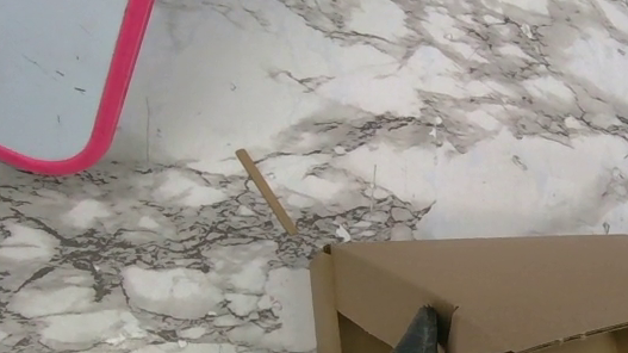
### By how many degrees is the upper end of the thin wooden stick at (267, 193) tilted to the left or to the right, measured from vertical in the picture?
Left by 33°

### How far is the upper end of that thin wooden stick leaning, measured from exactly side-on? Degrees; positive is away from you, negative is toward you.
12

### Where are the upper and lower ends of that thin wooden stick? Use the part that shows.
(239, 149) and (294, 235)

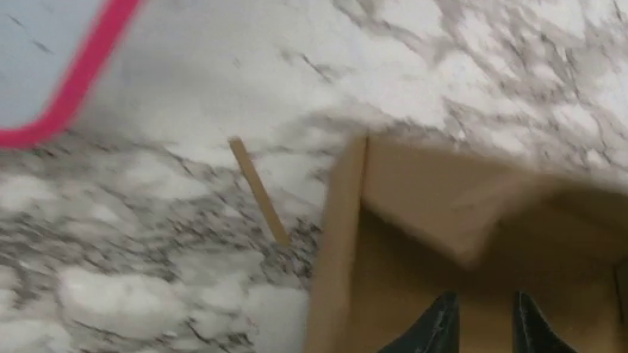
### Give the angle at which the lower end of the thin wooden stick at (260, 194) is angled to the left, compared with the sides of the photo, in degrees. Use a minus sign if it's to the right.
-26

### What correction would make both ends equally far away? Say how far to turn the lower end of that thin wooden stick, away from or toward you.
Turn it away from me by 7°

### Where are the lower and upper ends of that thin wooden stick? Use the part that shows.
(286, 247) and (233, 138)

